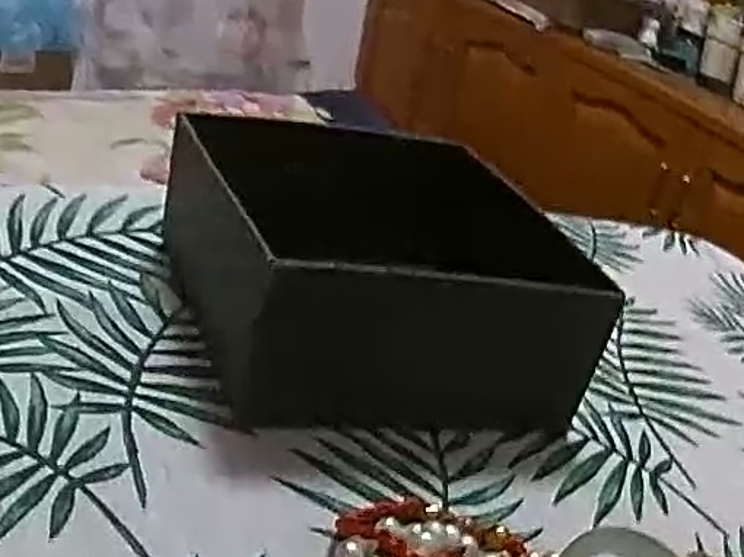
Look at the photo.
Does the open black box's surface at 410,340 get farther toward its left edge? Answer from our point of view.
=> no
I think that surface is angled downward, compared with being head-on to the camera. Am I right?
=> yes
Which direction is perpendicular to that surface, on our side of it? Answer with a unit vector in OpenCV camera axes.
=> x=0.35, y=0.50, z=-0.79
